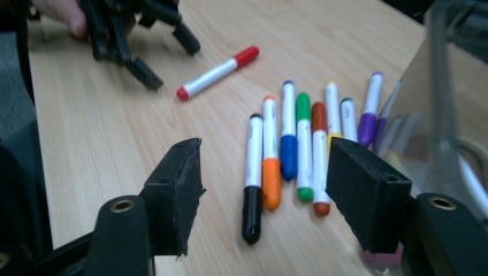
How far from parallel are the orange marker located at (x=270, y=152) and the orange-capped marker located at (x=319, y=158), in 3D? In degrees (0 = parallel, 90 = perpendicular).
7 degrees.
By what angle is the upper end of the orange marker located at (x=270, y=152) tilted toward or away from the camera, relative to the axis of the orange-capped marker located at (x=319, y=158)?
0 degrees.
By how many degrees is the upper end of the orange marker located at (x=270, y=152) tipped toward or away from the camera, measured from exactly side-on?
Away by 36 degrees.
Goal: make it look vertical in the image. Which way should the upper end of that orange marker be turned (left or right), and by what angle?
Turn it right by 1 degree.
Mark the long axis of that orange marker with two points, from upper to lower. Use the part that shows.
(x=269, y=95) and (x=272, y=209)
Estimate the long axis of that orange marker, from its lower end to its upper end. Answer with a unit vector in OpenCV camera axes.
[0.05, -0.80, 0.60]
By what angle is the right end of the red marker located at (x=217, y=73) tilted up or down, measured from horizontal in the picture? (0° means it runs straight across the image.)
Up by 31 degrees.
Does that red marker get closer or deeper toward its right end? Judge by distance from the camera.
Deeper.
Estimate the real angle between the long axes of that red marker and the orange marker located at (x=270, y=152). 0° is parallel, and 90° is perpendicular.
41 degrees.
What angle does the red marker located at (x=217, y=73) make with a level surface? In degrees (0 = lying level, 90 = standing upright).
0 degrees.
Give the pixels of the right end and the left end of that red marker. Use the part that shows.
(x=258, y=49) and (x=177, y=97)
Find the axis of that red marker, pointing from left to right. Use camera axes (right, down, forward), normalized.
[0.69, -0.56, 0.46]
